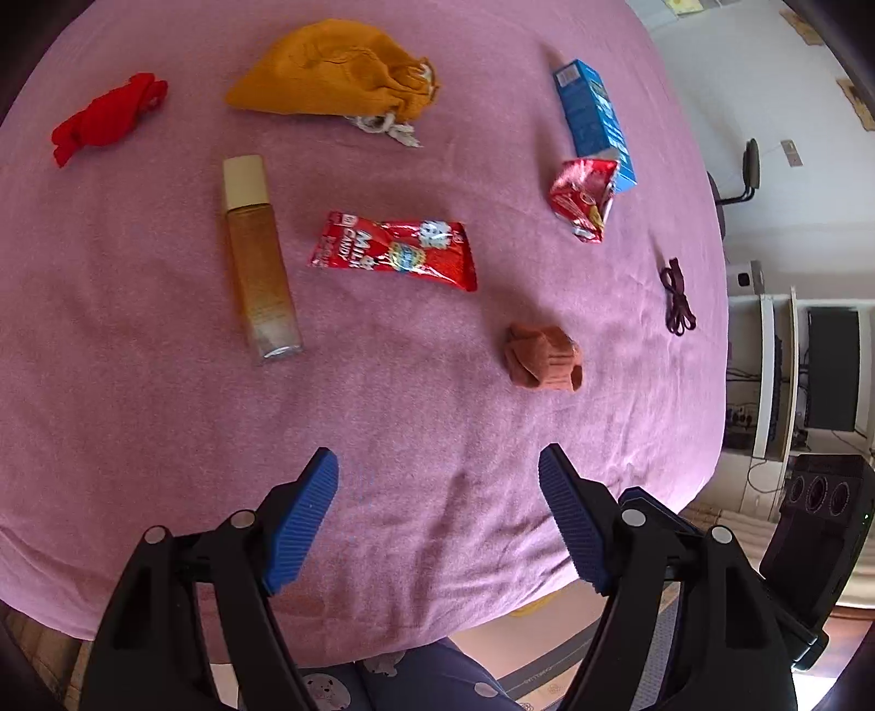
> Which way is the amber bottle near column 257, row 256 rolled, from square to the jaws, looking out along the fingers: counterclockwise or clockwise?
Counterclockwise
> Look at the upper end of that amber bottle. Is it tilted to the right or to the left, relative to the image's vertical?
To the left
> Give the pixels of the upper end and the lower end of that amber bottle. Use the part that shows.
column 244, row 154 and column 279, row 357
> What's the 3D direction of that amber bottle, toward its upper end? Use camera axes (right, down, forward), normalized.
x=-0.24, y=-0.96, z=-0.13
